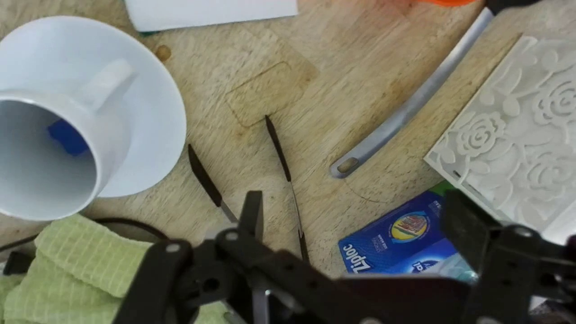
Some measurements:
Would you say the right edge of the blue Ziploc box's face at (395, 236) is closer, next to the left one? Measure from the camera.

yep

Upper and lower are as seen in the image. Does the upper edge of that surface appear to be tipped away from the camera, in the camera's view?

yep

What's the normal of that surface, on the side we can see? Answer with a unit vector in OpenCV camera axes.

[-0.54, -0.73, -0.41]

